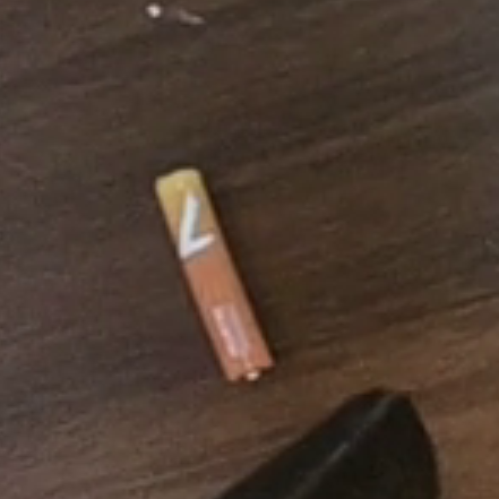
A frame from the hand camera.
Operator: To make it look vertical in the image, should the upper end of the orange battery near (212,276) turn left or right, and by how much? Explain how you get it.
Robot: Ends: upper (174,171); lower (253,379)
Result: turn it 21 deg right
